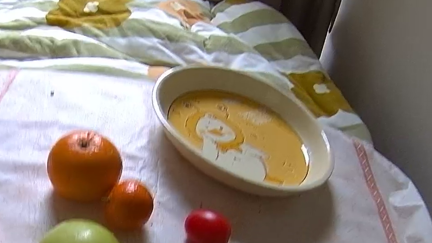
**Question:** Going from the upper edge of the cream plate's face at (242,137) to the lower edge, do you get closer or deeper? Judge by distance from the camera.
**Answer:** Closer.

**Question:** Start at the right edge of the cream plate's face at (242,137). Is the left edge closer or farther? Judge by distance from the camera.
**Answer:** Closer.

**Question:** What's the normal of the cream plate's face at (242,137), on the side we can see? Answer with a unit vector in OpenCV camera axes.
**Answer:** (0.27, -0.77, -0.57)

